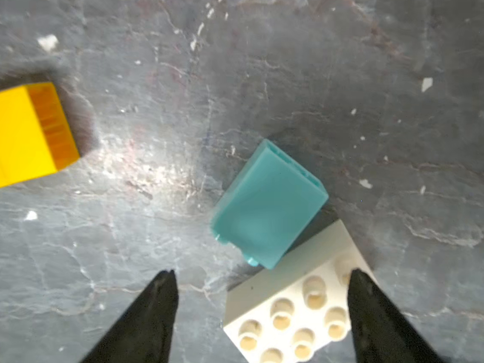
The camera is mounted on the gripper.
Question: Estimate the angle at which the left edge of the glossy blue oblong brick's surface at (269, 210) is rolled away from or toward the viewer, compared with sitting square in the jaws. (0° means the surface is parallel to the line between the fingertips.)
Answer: Toward the viewer by 1 degree

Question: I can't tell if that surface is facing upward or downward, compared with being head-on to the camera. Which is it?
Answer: Downward

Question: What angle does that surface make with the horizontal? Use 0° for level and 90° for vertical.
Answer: 2 degrees

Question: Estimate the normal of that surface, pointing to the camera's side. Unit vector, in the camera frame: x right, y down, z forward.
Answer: (-0.07, 0.36, -0.93)

